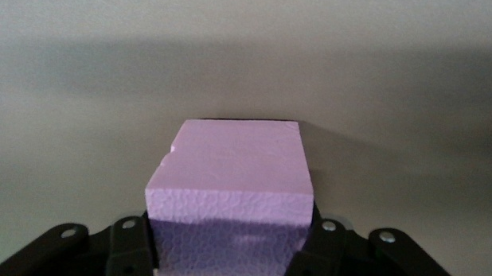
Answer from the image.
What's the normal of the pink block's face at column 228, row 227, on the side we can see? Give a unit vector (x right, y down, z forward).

[-0.05, 0.41, -0.91]

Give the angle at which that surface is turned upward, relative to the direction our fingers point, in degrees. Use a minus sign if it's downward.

-10

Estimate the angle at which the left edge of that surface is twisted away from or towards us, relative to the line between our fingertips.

1° away from us

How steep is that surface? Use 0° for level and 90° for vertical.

5°

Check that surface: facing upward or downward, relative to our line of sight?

Downward

